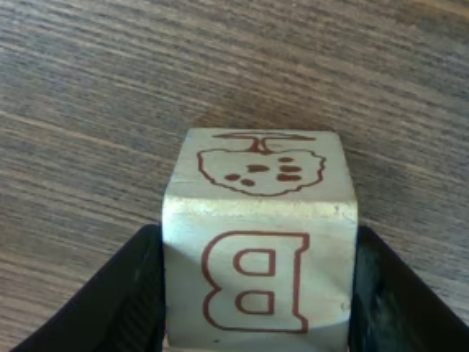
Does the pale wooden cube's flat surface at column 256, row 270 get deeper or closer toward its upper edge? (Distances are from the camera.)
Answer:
closer
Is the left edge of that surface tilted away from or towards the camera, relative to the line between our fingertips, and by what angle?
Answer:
away by 1 degree
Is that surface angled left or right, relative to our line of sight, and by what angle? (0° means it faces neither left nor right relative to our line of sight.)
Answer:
left by 1 degree
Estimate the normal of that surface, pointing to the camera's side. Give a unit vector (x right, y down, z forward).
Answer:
x=-0.06, y=0.42, z=-0.90
